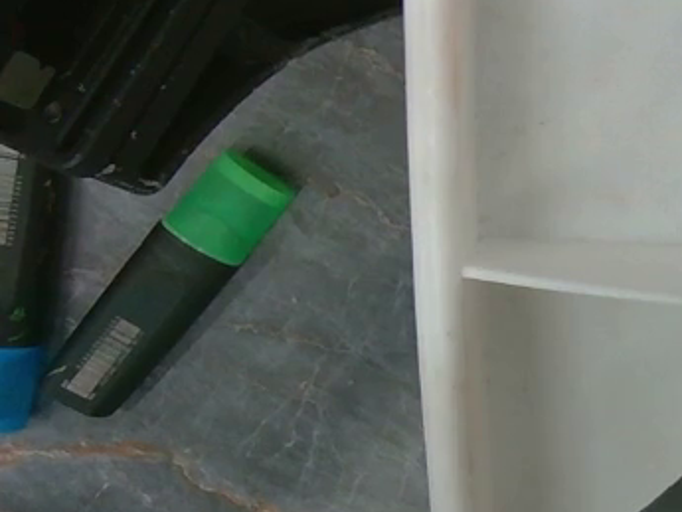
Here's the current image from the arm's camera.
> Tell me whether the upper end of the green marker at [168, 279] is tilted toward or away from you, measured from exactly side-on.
Toward
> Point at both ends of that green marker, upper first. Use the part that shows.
[264, 169] and [60, 403]
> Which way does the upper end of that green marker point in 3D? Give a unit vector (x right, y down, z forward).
(0.57, -0.75, -0.33)
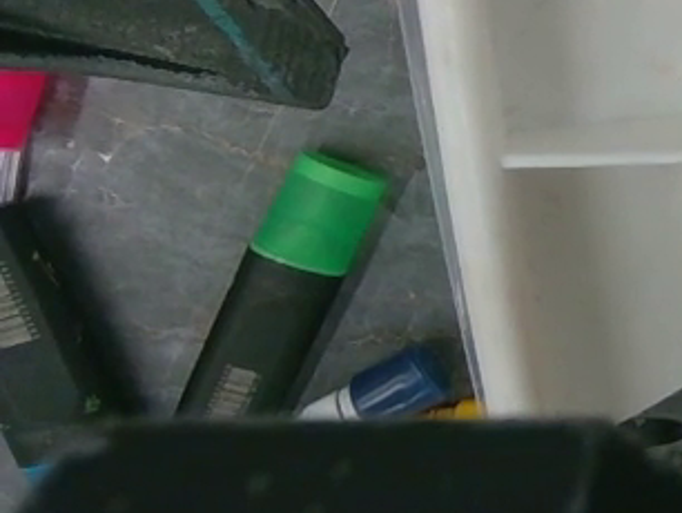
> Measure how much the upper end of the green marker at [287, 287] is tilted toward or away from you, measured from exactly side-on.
Toward by 21 degrees
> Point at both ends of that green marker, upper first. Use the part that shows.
[342, 162] and [227, 423]
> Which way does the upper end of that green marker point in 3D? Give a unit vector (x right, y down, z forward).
(0.32, -0.89, -0.32)
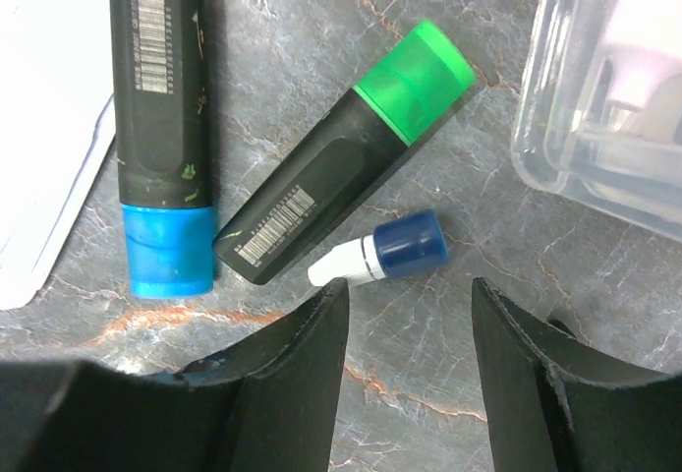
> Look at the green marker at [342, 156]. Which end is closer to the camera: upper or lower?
Upper
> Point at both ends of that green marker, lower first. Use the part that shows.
[233, 269] and [452, 43]
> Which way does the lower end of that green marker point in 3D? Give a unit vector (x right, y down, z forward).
(-0.68, 0.69, 0.26)
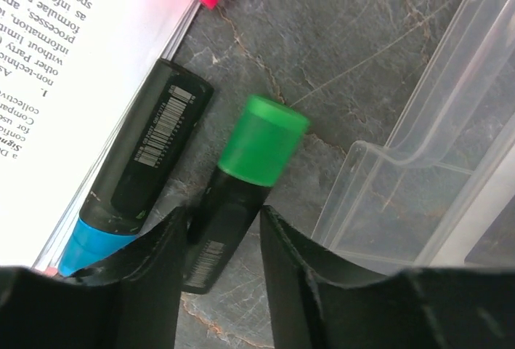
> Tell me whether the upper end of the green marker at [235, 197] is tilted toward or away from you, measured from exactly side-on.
Toward
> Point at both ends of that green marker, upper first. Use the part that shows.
[280, 104] and [187, 292]
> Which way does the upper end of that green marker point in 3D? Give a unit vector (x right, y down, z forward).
(0.43, -0.84, -0.34)
